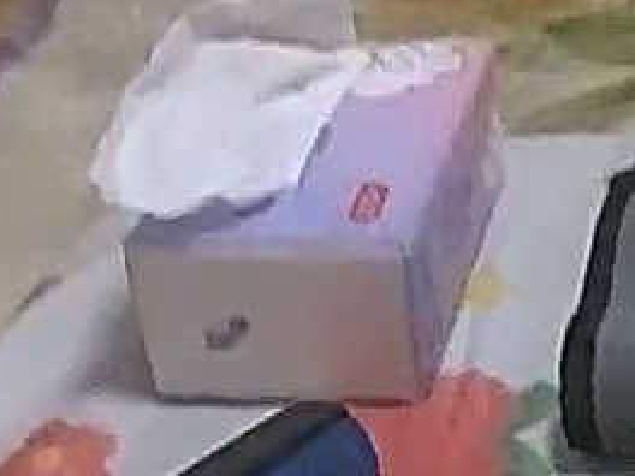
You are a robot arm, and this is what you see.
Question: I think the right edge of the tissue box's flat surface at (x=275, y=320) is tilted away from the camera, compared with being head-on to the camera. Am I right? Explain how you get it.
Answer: Normal (right, down, forward): x=-0.25, y=0.45, z=-0.86
Result: No

